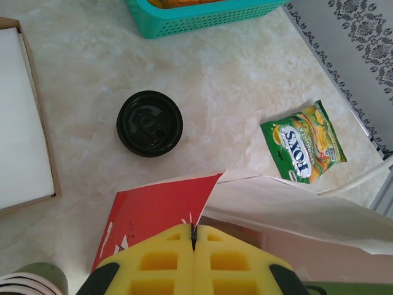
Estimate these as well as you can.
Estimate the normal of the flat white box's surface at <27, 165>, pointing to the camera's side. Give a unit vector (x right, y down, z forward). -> (0.27, -0.25, -0.93)
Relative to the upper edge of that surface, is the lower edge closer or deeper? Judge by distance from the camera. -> closer
